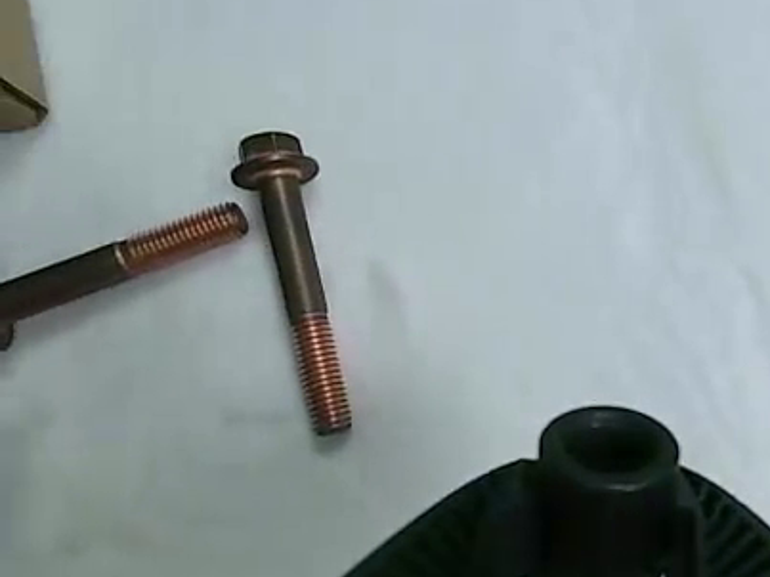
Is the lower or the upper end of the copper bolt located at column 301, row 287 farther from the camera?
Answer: Upper.
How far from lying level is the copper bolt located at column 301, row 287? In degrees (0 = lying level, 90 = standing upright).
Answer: 4°.
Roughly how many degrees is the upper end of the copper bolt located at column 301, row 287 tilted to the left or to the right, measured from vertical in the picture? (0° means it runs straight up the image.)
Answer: Left by 13°.
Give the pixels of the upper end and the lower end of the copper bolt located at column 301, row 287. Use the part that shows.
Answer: column 265, row 133 and column 336, row 433
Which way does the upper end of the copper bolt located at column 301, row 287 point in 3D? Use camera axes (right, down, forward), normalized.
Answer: x=-0.21, y=-0.96, z=0.16
